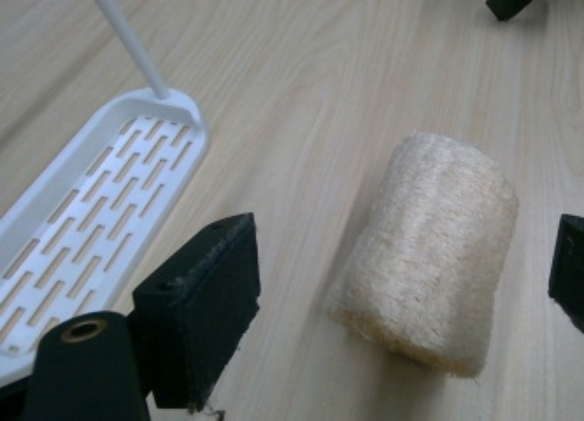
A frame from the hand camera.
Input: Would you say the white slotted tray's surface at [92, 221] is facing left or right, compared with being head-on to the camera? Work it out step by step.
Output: Normal (right, down, forward): x=-0.16, y=-0.50, z=-0.85
Result: left
